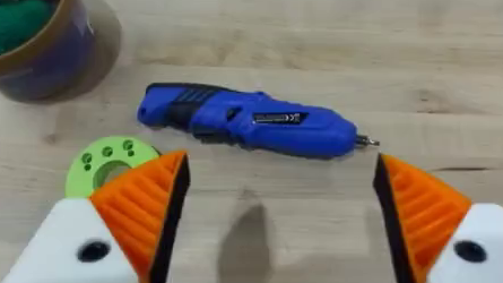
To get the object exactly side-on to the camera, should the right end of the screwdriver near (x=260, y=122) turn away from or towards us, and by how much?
turn it 4 deg away from us

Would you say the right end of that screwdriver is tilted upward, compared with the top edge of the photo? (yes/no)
no

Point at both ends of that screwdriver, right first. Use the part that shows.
(x=378, y=146) and (x=139, y=98)

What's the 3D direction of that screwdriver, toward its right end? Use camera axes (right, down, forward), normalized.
x=0.98, y=0.20, z=-0.08

